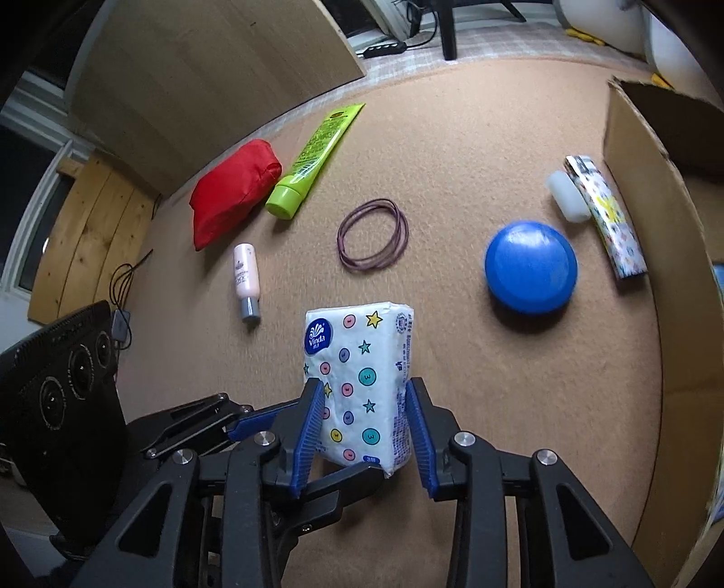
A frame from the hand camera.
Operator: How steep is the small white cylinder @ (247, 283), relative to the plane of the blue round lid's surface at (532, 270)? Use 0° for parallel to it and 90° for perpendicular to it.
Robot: 4°
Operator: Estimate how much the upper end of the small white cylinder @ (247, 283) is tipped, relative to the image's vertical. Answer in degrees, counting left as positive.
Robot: 6
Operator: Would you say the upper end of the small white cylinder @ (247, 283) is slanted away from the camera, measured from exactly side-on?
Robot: yes
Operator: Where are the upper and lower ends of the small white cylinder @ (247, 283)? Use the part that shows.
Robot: (243, 243) and (252, 322)
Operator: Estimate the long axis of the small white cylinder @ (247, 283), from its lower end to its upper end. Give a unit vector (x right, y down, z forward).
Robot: [-0.27, -0.89, 0.37]
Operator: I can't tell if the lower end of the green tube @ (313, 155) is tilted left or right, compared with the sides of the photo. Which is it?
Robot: left
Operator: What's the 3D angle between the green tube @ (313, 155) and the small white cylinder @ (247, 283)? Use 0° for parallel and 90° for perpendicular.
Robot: 37°
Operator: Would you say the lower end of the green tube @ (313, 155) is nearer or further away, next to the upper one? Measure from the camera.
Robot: nearer
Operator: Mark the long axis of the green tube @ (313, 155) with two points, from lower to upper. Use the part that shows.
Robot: (275, 216) and (354, 98)
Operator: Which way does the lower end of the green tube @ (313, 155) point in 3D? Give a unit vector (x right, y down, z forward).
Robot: [-0.35, 0.90, -0.26]
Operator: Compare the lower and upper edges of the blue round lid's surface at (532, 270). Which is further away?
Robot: upper
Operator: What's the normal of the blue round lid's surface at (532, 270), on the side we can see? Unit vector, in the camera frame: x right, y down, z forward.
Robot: [-0.49, -0.28, -0.83]
